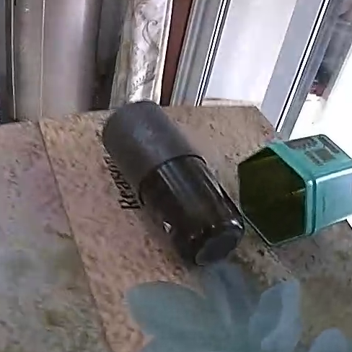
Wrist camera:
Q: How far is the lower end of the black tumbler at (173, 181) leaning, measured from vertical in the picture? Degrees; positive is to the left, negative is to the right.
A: -32
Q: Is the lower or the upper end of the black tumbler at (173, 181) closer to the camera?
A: The lower end.
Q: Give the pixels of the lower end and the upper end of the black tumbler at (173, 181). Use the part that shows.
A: (221, 260) and (123, 105)
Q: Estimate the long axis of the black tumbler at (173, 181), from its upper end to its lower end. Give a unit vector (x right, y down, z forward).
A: [0.45, 0.72, -0.53]
